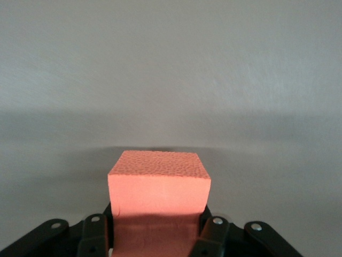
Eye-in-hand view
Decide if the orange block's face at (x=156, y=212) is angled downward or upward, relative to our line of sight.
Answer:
Down
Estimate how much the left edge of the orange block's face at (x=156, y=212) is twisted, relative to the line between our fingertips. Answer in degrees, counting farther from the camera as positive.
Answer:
-3
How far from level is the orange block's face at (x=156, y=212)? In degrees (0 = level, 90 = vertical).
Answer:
7°
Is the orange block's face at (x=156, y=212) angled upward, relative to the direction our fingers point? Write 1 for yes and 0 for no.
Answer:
0
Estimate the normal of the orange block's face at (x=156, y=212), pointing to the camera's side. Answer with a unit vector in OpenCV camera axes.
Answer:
(0.05, 0.23, -0.97)
